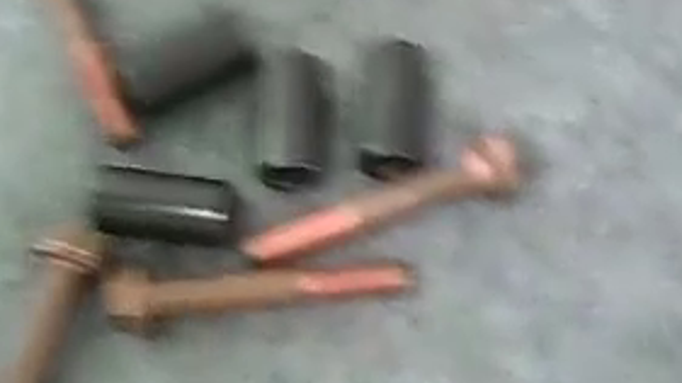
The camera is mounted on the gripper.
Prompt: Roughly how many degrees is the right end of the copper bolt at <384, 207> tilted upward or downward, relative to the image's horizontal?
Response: 20 deg up.

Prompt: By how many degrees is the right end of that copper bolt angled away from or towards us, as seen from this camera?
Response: 0 deg.

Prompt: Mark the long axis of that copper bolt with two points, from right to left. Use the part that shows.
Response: <520, 156> and <245, 258>

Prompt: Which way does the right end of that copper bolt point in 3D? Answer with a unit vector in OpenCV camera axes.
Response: x=0.94, y=-0.35, z=-0.02

